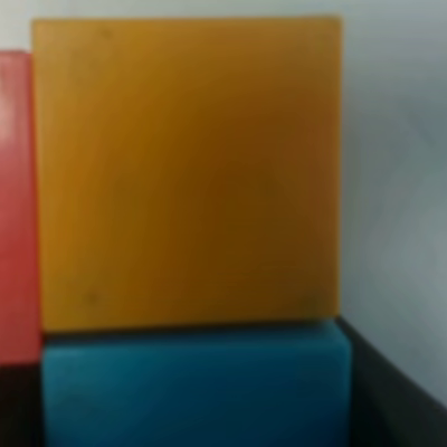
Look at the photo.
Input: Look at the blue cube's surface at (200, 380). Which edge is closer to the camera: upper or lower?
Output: Upper
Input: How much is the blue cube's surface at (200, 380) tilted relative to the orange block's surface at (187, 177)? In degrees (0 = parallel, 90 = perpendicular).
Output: 4 degrees
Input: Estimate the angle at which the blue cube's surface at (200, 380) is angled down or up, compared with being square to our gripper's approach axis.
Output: Up by 15 degrees
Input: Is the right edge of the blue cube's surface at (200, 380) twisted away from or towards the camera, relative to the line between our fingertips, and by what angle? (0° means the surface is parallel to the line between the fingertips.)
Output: Away by 4 degrees
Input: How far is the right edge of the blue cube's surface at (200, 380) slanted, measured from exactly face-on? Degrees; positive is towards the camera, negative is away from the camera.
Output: -8
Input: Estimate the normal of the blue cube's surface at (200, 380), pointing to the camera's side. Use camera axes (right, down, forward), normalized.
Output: (0.17, 0.18, -0.97)
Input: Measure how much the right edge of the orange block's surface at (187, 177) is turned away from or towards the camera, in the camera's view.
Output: Away by 8 degrees
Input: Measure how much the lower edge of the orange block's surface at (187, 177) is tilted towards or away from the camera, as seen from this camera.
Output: Away by 2 degrees
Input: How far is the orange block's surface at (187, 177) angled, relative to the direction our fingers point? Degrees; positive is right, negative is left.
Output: 5
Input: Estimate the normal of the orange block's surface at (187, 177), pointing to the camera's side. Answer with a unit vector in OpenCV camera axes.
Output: (0.20, 0.11, -0.97)
